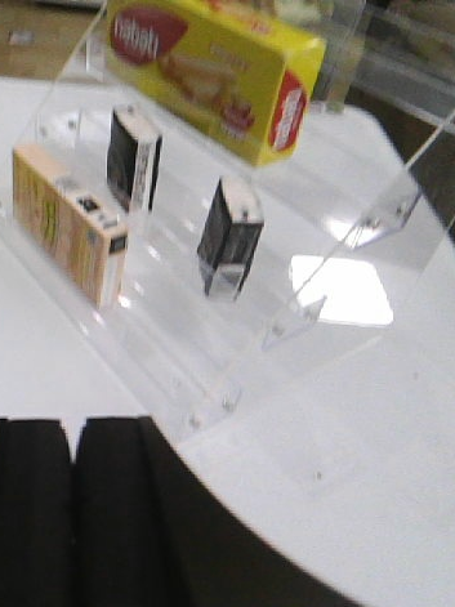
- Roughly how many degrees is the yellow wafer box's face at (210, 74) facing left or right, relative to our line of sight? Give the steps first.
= Normal (right, down, forward): x=-0.71, y=0.37, z=-0.59
Result: 47° left
